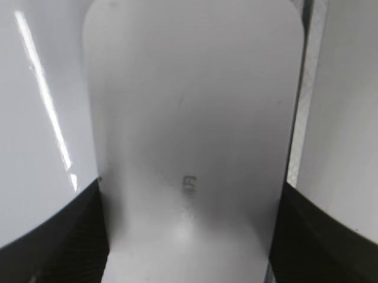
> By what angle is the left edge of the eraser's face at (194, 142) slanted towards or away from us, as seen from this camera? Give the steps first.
Normal (right, down, forward): x=-0.05, y=0.40, z=-0.92
Result: 2 degrees away
